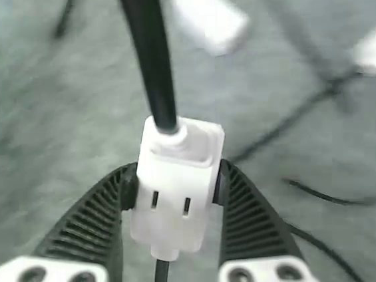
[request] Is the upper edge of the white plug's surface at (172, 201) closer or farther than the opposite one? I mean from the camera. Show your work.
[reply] Normal (right, down, forward): [-0.11, 0.19, -0.98]
Result: closer
